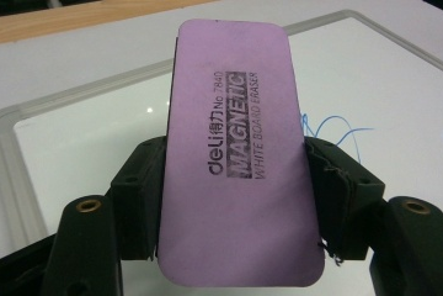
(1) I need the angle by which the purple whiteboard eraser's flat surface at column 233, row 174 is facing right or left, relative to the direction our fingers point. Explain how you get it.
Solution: Normal (right, down, forward): (0.10, -0.41, -0.91)
Fingers: (-0.04, -0.30, 0.95)
Result: 4 degrees right
